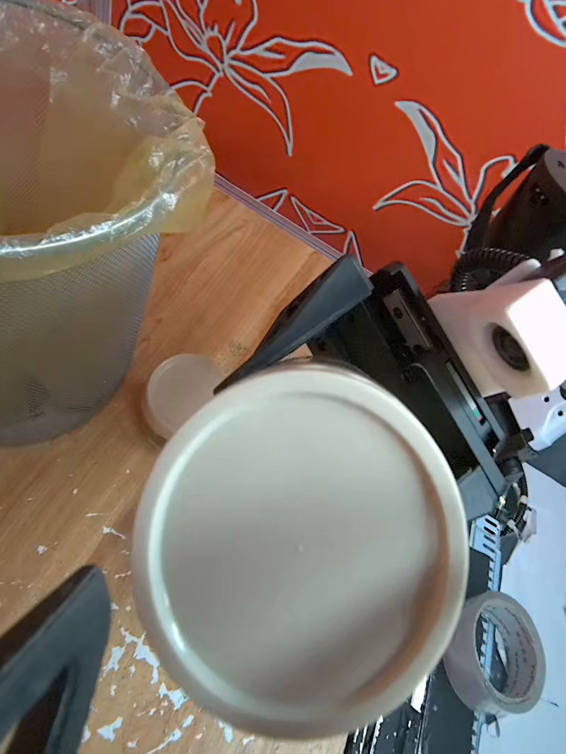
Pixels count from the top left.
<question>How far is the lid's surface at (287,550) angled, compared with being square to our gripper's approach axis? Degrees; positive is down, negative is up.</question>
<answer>-25</answer>
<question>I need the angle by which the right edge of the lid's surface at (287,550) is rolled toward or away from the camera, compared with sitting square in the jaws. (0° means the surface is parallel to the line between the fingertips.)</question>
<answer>2° away from the camera</answer>
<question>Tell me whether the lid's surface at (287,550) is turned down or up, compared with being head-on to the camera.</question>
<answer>down</answer>
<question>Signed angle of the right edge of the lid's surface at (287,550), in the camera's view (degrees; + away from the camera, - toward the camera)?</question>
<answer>-3</answer>
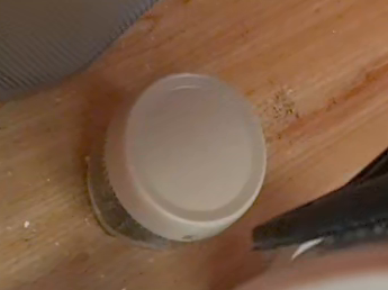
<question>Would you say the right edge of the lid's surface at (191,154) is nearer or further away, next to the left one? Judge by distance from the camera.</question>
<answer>further away</answer>
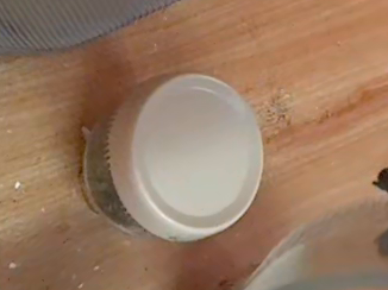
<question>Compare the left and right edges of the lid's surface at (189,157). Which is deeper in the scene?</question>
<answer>the right edge</answer>
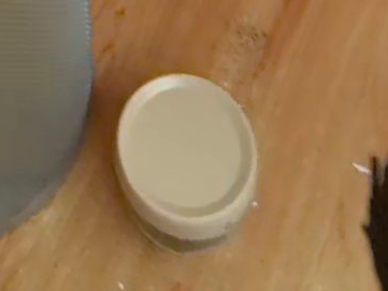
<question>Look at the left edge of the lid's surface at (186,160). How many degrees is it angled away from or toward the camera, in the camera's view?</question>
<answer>2° toward the camera</answer>
